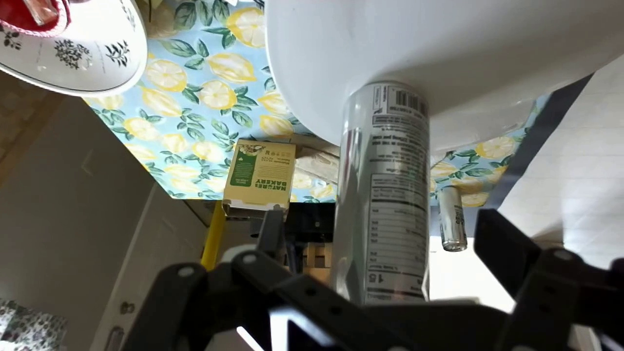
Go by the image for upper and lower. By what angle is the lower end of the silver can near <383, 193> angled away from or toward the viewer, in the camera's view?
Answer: toward by 29 degrees
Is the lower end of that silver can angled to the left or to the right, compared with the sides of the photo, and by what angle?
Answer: left by 3 degrees
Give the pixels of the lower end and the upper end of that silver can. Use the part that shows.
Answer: <378, 306> and <388, 82>
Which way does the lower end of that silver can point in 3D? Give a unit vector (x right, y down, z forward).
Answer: x=-0.13, y=0.87, z=-0.47
